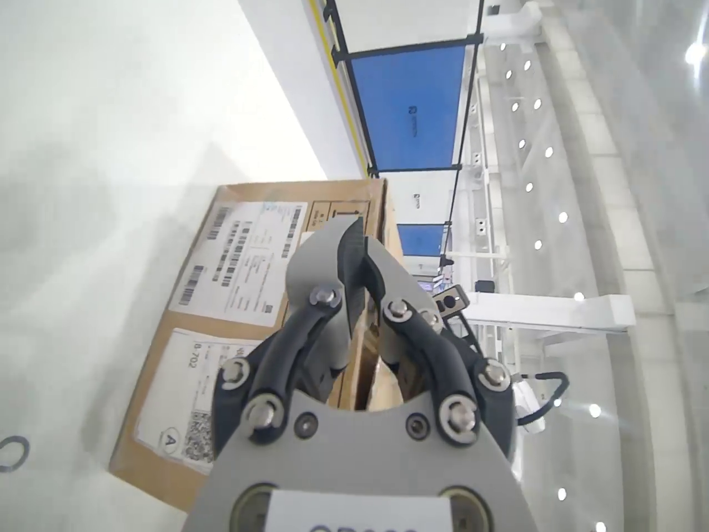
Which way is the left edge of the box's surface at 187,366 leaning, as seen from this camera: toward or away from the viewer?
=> Away from the viewer
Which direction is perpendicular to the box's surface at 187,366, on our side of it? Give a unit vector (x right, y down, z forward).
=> (-0.16, -0.36, -0.92)
